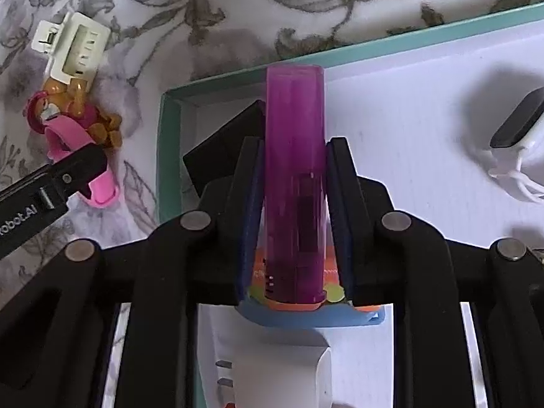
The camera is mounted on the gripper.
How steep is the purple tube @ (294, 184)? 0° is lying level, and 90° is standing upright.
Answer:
10°
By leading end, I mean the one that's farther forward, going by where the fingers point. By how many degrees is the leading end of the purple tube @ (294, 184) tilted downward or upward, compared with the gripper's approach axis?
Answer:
up by 64°
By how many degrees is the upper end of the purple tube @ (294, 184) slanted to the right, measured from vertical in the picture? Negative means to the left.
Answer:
1
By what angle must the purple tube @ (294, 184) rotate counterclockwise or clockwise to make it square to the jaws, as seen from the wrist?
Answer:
turn it CCW by 1°
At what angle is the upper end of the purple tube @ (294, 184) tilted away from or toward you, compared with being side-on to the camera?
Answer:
toward by 10°
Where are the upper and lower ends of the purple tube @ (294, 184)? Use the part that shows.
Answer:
(297, 64) and (291, 303)
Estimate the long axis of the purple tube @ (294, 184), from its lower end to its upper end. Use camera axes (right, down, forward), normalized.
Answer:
[0.02, -0.98, -0.22]
